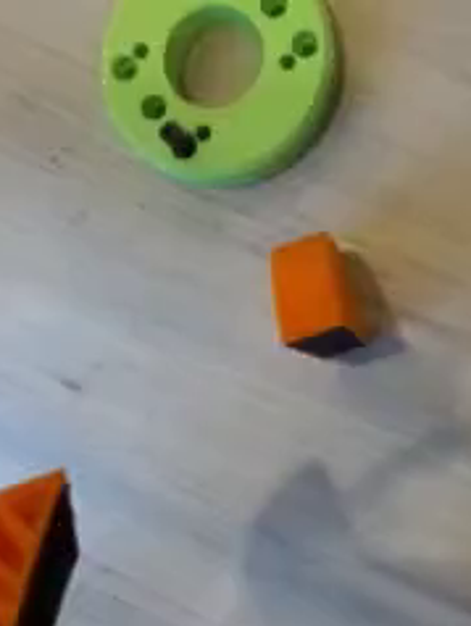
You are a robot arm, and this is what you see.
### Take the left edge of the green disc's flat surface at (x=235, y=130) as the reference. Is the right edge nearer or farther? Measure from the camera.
Nearer.

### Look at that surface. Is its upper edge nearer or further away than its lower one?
Further away.

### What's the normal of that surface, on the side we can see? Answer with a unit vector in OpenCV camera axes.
[-0.22, -0.13, -0.97]

